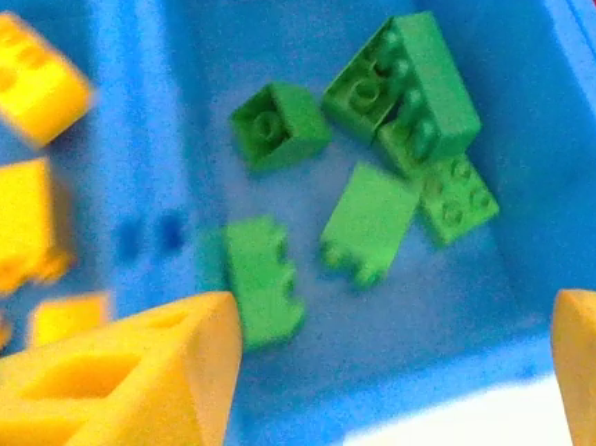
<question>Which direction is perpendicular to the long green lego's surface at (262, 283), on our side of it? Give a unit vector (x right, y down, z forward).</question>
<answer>x=0.00, y=-0.27, z=-0.96</answer>
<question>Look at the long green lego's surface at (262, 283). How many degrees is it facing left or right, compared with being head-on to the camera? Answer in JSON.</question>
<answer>{"direction": "left", "degrees": 4}</answer>
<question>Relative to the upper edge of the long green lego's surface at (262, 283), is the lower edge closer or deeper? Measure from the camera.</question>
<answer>Closer.</answer>
